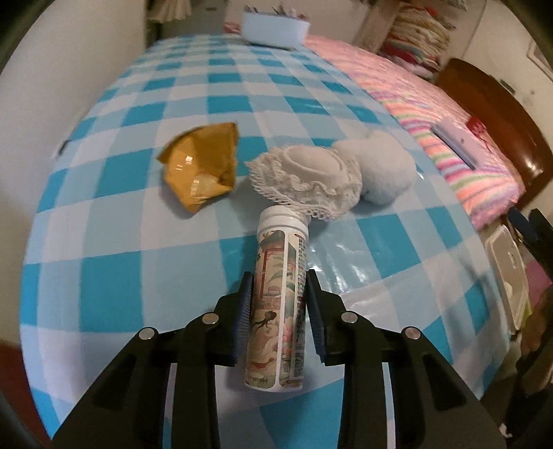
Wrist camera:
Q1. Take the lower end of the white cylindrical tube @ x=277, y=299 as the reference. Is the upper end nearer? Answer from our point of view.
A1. Nope.

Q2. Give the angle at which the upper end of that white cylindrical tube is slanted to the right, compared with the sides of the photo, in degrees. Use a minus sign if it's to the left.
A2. 3

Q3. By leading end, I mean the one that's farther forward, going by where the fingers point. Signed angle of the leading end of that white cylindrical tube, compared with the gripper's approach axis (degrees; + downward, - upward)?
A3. -38

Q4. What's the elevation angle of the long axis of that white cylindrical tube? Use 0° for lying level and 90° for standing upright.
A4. 6 degrees.

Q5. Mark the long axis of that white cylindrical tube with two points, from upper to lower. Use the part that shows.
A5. x=281, y=205 and x=273, y=391

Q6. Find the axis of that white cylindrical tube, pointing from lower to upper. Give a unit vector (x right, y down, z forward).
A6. x=0.04, y=-0.79, z=0.61

